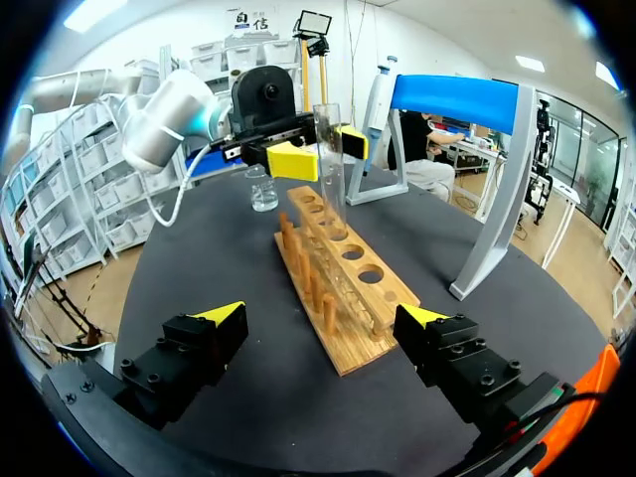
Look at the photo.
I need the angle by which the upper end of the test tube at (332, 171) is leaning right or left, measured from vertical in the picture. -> left by 5 deg
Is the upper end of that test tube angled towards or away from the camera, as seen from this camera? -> towards the camera
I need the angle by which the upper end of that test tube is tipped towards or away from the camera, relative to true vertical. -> 0 deg
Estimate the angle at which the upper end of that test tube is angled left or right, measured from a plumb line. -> left by 2 deg
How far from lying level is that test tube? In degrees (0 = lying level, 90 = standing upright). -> 88 deg
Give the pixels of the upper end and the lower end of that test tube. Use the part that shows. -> (325, 104) and (337, 240)
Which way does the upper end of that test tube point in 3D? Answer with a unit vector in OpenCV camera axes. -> (-0.11, -0.79, -0.60)
